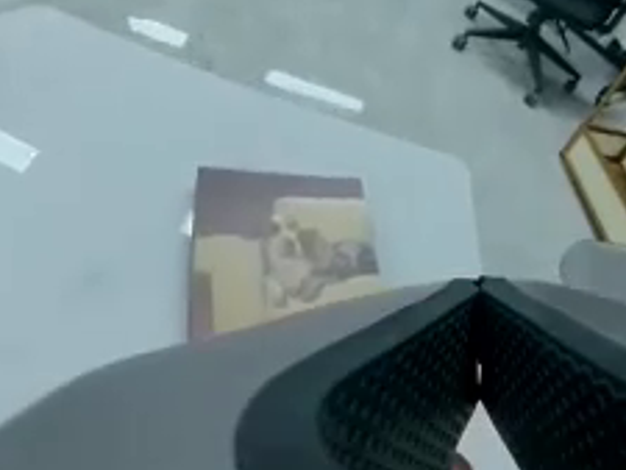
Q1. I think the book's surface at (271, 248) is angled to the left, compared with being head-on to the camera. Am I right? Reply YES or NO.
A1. NO

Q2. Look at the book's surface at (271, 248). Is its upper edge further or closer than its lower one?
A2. Further

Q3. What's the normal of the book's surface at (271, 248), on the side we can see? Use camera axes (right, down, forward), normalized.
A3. x=0.21, y=-0.45, z=-0.87

